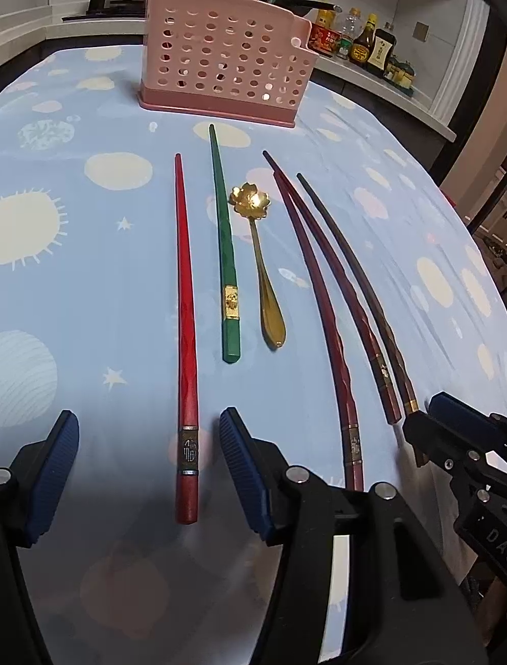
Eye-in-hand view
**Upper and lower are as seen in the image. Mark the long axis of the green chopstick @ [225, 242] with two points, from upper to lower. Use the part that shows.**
[210, 124] and [232, 362]

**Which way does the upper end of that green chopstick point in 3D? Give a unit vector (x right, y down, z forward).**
[-0.07, -0.87, 0.48]

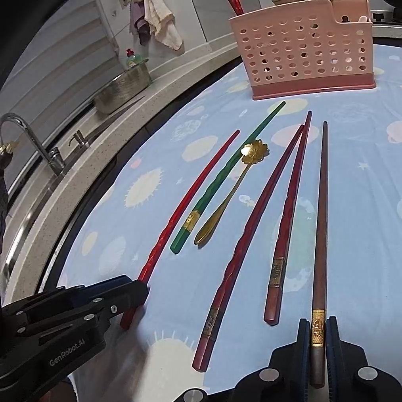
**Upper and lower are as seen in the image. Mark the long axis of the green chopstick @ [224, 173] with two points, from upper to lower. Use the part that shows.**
[285, 101] and [173, 252]

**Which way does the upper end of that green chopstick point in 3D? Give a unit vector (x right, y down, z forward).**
[0.49, -0.72, 0.48]

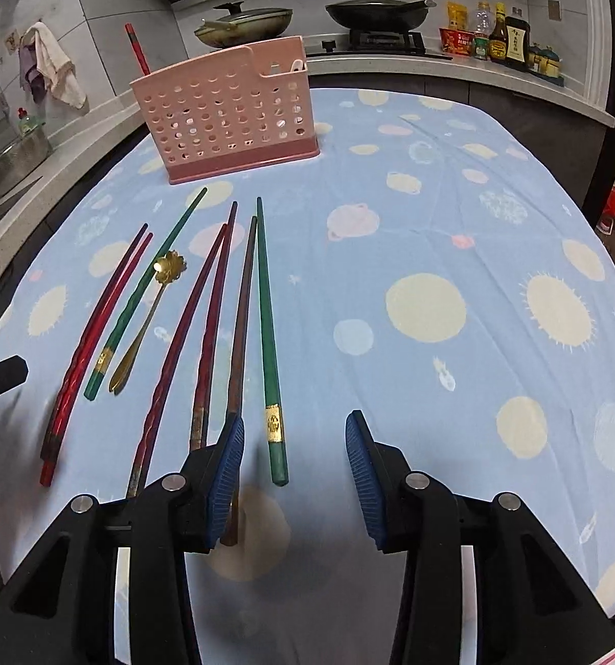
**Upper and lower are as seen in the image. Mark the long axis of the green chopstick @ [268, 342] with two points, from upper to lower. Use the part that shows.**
[259, 197] and [281, 486]

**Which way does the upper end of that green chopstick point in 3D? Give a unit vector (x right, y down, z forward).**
[-0.13, -0.81, 0.57]

